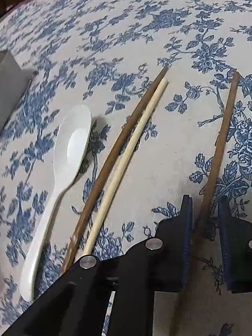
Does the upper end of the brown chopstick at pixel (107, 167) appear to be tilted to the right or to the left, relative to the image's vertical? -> To the right
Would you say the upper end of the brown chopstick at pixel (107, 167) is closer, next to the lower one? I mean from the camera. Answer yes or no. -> No
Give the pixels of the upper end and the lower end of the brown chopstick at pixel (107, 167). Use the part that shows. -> (166, 66) and (63, 274)
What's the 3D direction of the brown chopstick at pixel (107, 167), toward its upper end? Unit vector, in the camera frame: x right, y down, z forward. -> [0.43, -0.87, 0.24]
